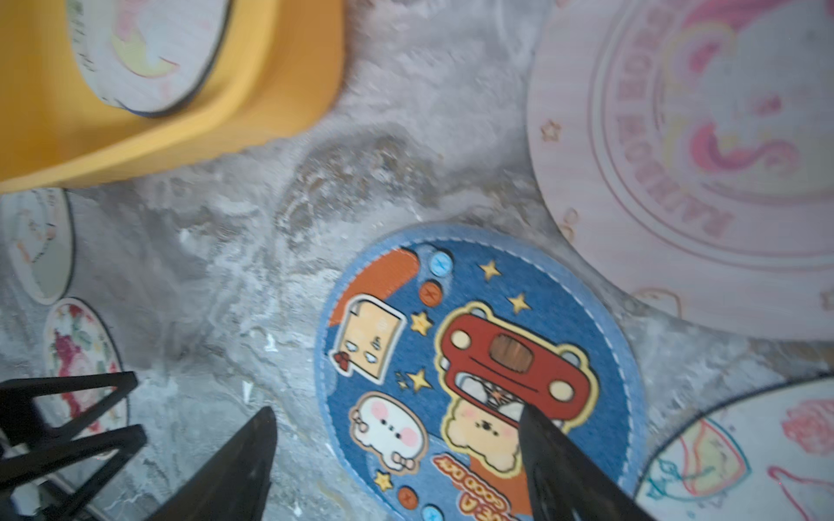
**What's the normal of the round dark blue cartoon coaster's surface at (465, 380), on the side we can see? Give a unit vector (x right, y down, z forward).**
(-0.34, 0.11, -0.93)

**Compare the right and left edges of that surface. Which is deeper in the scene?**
The left edge

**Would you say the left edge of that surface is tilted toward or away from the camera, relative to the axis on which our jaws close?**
Away from the camera

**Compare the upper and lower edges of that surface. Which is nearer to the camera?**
The upper edge

